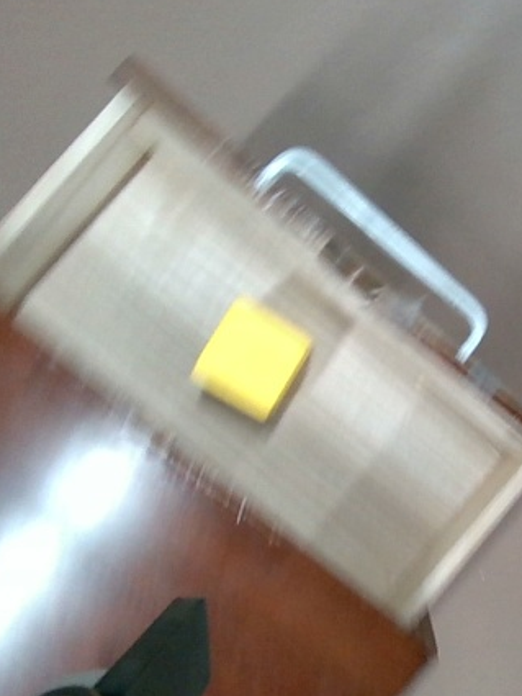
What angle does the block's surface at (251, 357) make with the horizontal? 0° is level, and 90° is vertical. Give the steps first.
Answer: Normal (right, down, forward): x=-0.11, y=-0.06, z=-0.99
Up: x=-0.16, y=0.00, z=-0.99
Result: 5 degrees
